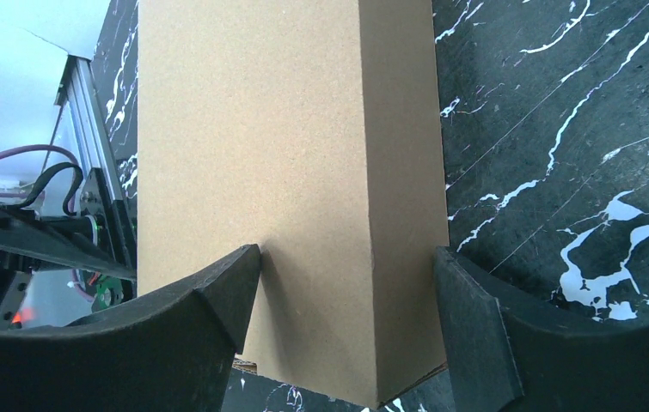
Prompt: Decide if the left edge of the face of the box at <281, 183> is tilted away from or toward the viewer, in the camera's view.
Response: away from the viewer

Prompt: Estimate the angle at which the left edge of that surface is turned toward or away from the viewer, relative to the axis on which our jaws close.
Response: away from the viewer by 37°

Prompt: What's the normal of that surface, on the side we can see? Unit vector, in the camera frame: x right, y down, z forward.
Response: x=-0.67, y=-0.04, z=-0.74

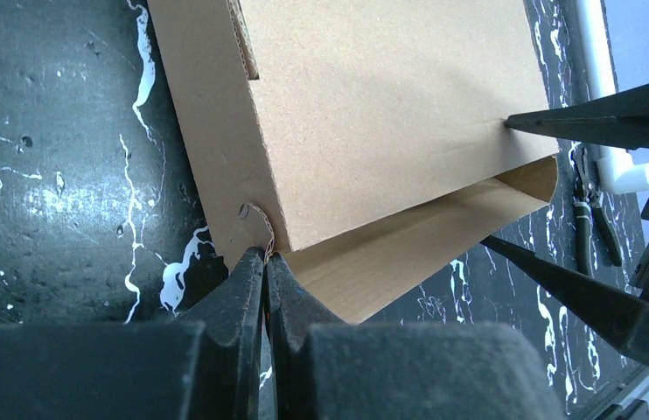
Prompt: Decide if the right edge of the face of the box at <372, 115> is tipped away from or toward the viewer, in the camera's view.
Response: away from the viewer

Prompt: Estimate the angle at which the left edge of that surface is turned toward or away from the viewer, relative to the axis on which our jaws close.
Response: toward the viewer by 32°

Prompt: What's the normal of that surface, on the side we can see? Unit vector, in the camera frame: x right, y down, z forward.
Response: x=0.65, y=-0.14, z=-0.75

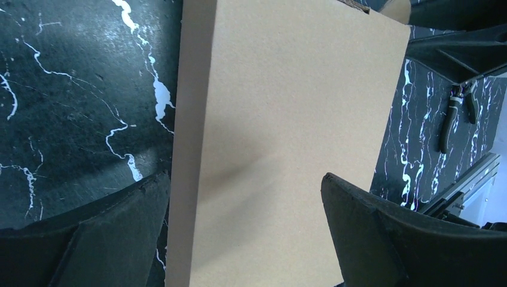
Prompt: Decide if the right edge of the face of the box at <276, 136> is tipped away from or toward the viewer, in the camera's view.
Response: away from the viewer

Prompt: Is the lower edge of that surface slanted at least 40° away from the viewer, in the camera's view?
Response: no

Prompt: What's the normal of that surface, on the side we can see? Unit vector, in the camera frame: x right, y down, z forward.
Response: x=0.53, y=0.26, z=-0.81

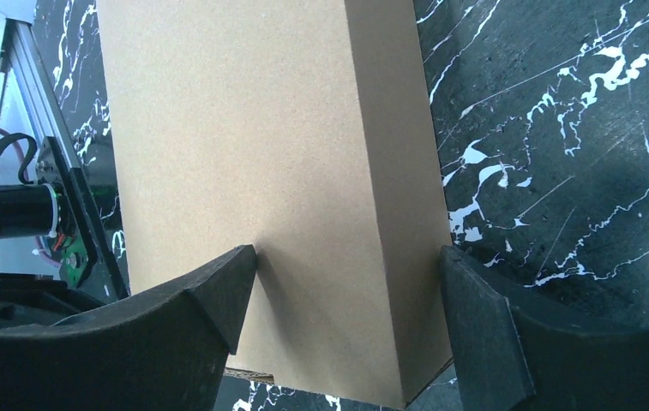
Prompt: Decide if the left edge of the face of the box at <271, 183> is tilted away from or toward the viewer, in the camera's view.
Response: away from the viewer

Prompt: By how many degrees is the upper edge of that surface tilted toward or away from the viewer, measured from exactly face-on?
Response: toward the viewer by 2°

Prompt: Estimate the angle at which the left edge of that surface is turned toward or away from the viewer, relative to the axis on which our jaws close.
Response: away from the viewer by 34°

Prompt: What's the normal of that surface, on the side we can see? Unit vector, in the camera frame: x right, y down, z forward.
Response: x=-0.63, y=0.07, z=-0.77

